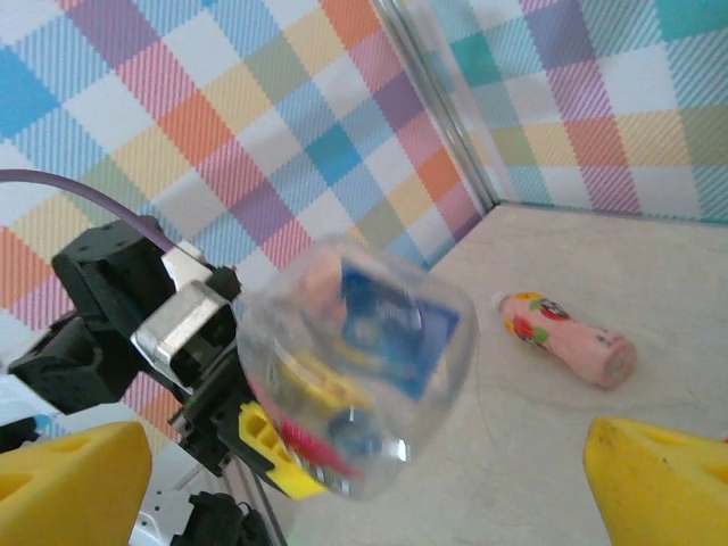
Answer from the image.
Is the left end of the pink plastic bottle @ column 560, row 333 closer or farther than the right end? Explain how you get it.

Ends: left column 498, row 296; right column 629, row 375
Axis, right to left (right, down, forward): (-0.40, -0.35, 0.85)
Result: farther

